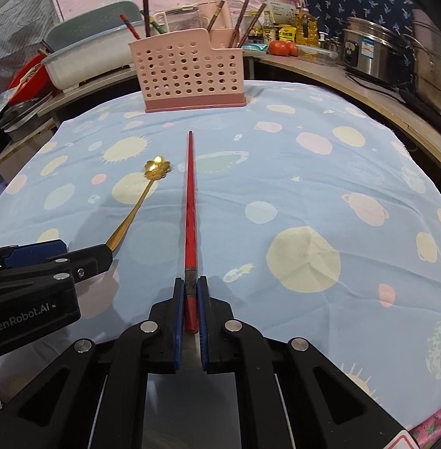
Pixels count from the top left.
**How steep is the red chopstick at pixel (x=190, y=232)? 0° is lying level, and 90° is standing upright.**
2°.

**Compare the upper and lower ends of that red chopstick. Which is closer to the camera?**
Lower.

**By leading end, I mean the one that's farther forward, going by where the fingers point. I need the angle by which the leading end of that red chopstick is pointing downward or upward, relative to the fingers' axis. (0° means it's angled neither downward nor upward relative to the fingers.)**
Up by 35°.

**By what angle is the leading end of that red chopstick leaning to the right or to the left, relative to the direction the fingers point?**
0°.

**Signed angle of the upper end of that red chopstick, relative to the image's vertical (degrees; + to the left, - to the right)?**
0

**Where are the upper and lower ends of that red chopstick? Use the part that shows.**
(x=191, y=131) and (x=190, y=333)

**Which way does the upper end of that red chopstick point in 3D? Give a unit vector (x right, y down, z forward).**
(-0.09, -0.74, 0.67)

